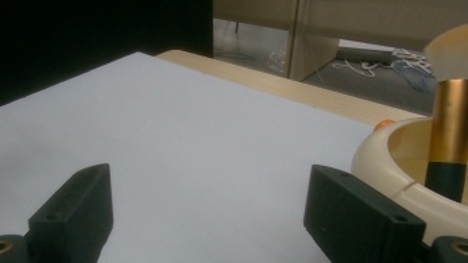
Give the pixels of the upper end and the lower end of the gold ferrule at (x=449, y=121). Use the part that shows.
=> (x=453, y=79) and (x=446, y=162)
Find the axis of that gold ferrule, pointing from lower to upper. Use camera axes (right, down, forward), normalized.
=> x=0.03, y=-1.00, z=0.06
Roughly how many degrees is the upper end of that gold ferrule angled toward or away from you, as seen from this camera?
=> 5° away from me.
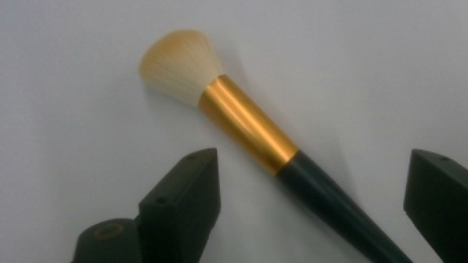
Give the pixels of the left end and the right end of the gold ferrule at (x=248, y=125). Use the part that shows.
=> (x=208, y=86) and (x=286, y=162)
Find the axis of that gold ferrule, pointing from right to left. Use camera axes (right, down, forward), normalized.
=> x=-0.70, y=-0.69, z=0.18
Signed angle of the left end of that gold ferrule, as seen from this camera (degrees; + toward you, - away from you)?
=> -9
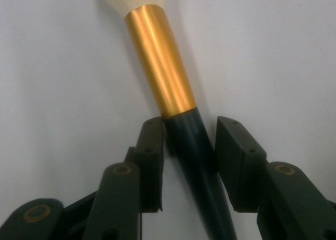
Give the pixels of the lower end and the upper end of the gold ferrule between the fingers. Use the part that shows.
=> (x=178, y=114) and (x=143, y=5)
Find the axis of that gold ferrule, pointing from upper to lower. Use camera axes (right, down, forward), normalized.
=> x=0.31, y=0.95, z=0.07
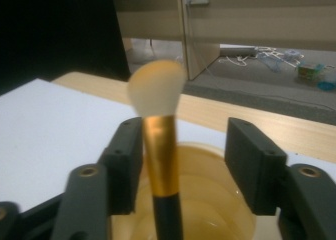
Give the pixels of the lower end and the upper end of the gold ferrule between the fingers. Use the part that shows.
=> (x=165, y=195) and (x=158, y=116)
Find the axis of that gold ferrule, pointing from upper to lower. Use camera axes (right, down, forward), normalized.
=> x=0.09, y=0.99, z=0.07
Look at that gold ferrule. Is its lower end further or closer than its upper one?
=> Further.
